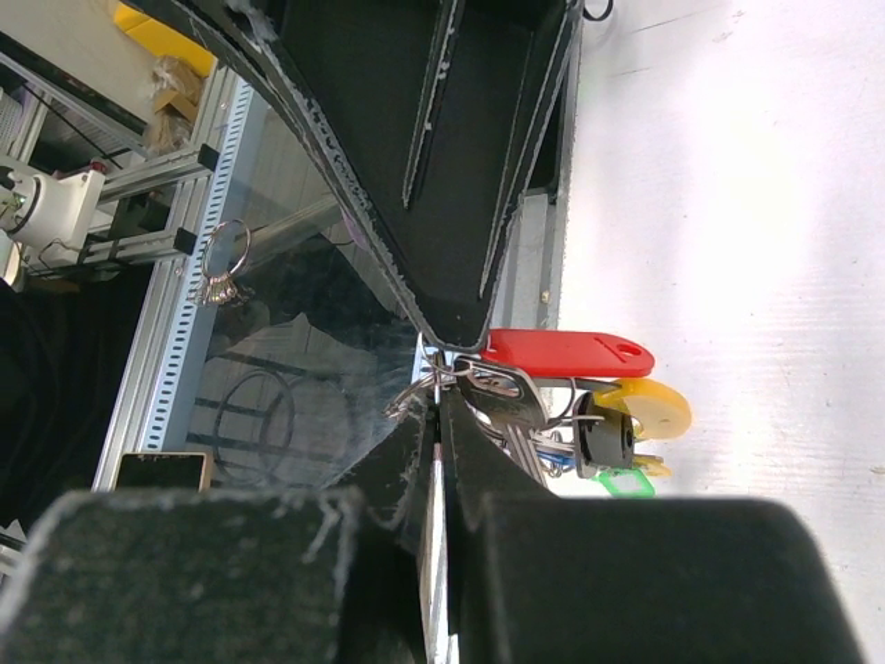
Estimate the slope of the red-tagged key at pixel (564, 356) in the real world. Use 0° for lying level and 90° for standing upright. 51 degrees
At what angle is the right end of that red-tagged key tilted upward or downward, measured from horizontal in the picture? Down by 4 degrees
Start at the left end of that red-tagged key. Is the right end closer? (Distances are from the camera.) No
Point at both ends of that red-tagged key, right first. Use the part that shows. (653, 362) and (480, 350)
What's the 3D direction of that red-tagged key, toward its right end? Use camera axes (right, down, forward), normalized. [0.94, 0.08, 0.35]
